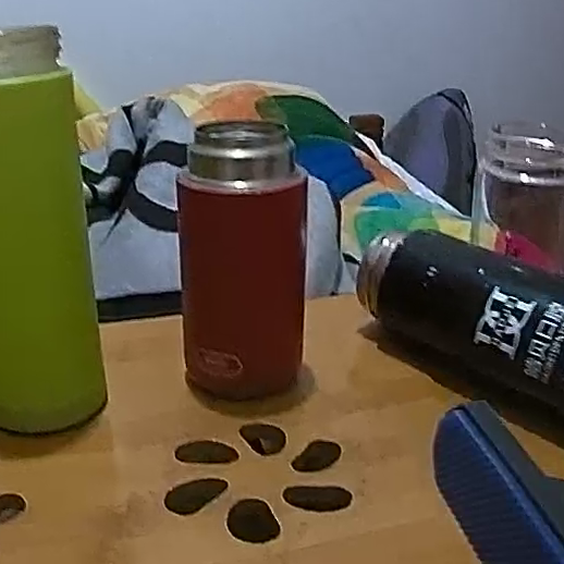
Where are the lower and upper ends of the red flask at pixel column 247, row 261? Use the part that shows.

column 243, row 399 and column 248, row 122

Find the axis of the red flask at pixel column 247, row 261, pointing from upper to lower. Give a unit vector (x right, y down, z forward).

(-0.04, 0.93, 0.37)

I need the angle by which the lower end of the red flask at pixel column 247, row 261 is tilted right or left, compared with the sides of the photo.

1° left

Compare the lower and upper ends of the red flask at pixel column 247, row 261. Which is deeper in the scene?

lower

